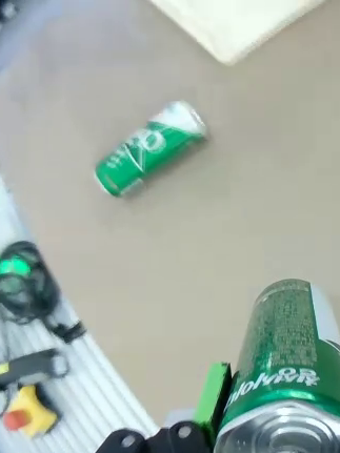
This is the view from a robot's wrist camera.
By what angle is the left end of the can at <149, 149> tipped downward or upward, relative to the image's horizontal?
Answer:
38 degrees down.
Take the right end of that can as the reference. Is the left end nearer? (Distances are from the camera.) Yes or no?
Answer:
No.
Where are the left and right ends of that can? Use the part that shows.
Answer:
<103, 187> and <197, 113>
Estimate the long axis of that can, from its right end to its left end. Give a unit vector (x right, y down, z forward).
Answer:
(-0.77, 0.57, 0.29)
